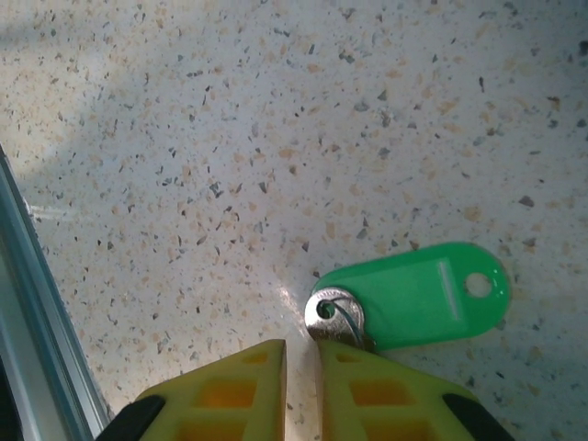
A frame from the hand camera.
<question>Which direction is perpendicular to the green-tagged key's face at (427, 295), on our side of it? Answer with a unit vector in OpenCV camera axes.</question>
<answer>(-0.41, -0.08, -0.91)</answer>
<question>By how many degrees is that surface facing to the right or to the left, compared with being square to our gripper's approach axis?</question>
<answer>26 degrees to the left</answer>
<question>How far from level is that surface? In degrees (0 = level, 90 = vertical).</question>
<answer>1 degree</answer>
